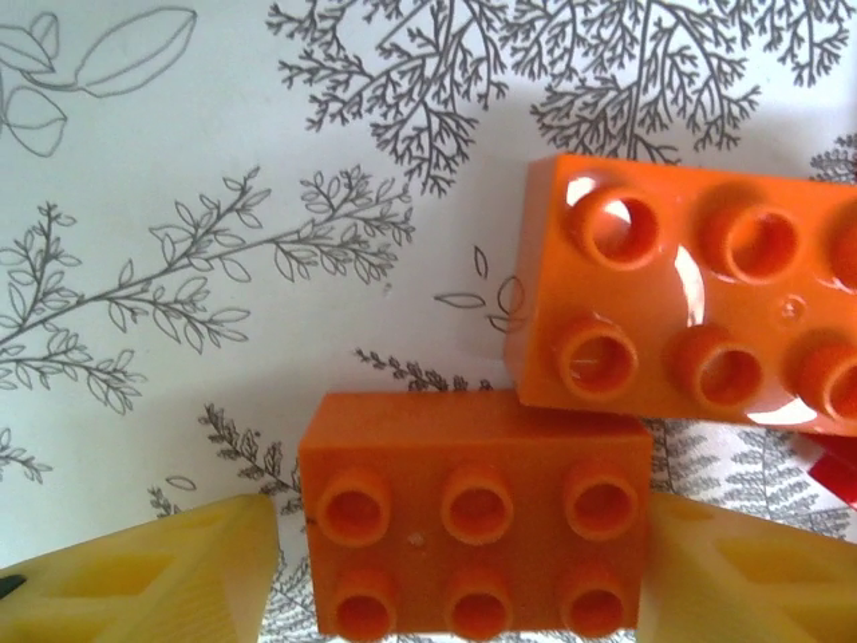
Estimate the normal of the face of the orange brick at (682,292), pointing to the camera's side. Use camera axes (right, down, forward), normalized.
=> (-0.02, 0.25, -0.97)
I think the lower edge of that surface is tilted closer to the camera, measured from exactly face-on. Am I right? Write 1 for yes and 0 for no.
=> 0
